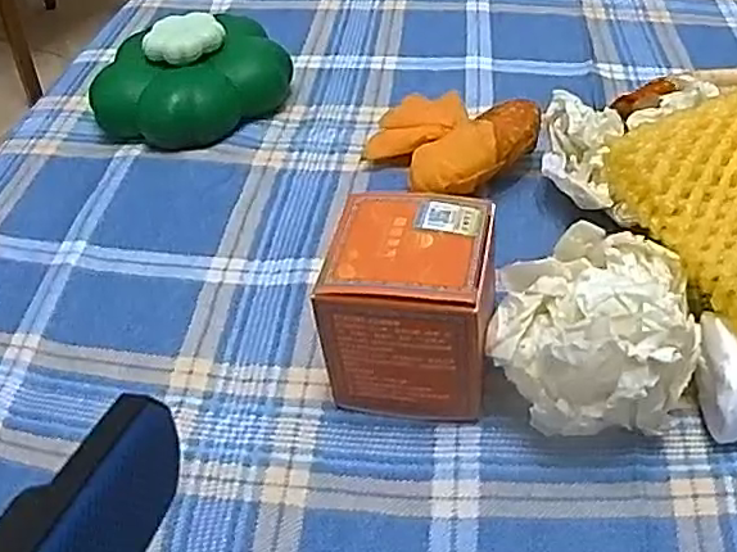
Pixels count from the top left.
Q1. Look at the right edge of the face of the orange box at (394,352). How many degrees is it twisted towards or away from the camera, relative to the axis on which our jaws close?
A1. towards the camera by 5°

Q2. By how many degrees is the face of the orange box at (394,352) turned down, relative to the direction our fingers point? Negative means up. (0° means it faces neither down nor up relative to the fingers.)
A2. 19

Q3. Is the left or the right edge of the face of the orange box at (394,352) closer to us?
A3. the right edge

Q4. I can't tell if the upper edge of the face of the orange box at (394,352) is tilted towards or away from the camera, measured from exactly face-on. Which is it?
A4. towards the camera

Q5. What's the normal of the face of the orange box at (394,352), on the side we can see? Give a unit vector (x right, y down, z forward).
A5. [-0.23, 0.66, -0.71]

